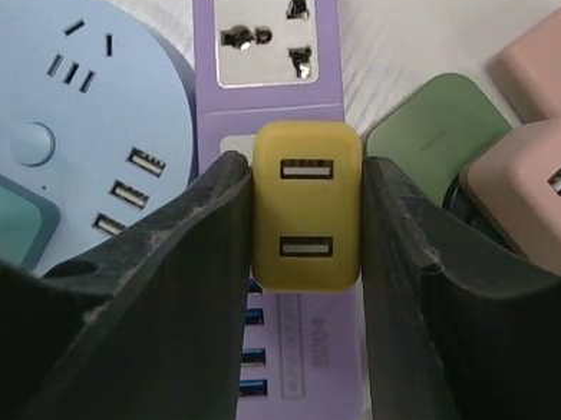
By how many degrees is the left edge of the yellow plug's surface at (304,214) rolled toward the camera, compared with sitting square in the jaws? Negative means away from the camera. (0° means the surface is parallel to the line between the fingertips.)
2
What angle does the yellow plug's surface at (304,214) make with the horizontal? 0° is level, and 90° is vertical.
6 degrees
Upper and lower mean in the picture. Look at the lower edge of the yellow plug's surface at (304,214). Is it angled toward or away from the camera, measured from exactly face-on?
away
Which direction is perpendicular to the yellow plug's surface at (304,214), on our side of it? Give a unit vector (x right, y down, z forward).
x=-0.02, y=0.17, z=-0.98
